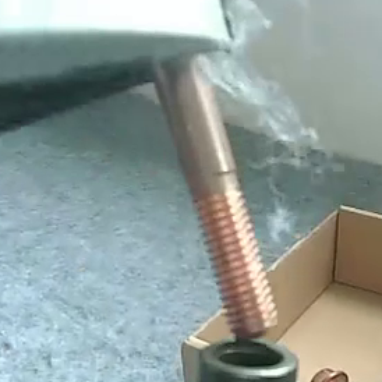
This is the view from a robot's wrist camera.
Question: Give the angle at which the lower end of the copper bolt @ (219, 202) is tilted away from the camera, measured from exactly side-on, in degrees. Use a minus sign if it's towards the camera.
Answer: -1

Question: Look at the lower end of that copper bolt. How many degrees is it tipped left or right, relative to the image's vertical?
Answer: Right by 17°

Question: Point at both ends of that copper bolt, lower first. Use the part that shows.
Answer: (259, 335) and (176, 58)

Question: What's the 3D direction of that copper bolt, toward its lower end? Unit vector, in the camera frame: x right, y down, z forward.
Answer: x=0.28, y=0.96, z=-0.05

